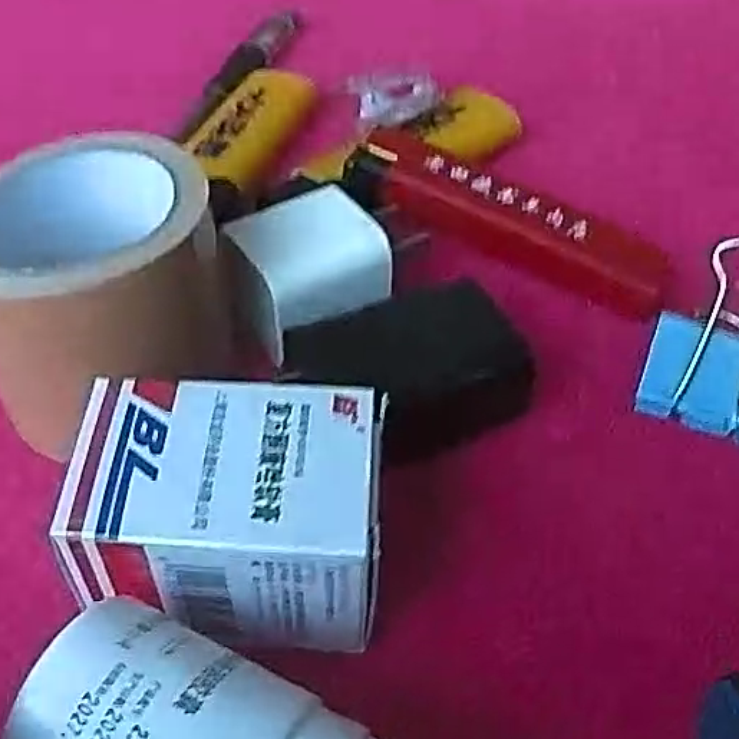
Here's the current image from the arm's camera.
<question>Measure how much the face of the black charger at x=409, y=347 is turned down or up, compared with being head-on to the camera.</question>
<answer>Up by 45°</answer>
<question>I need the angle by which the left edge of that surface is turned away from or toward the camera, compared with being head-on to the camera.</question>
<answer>Toward by 4°</answer>
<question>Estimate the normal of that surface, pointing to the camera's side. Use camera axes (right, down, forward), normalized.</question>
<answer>x=0.02, y=-0.69, z=-0.73</answer>
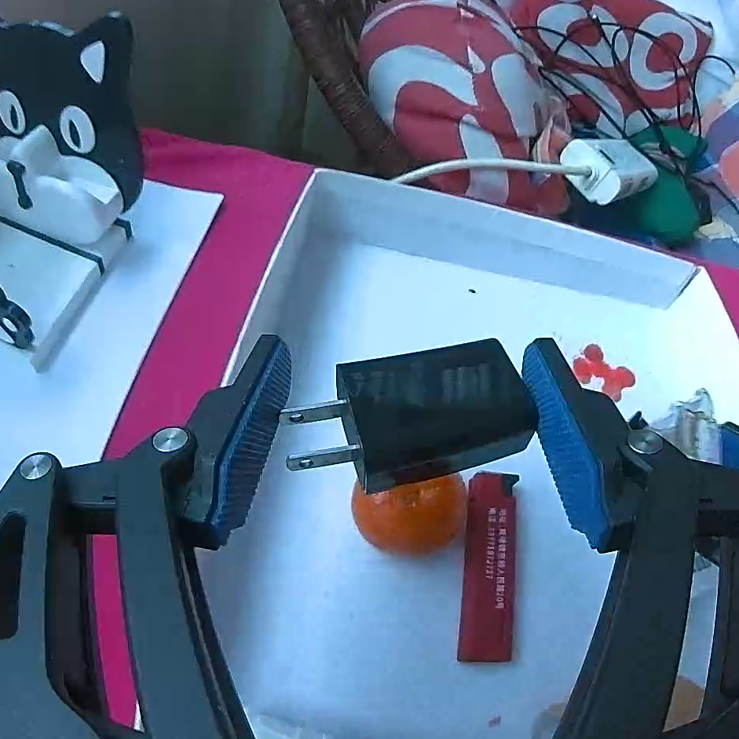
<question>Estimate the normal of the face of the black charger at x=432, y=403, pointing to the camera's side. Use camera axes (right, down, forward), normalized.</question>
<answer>x=0.04, y=-0.48, z=-0.87</answer>
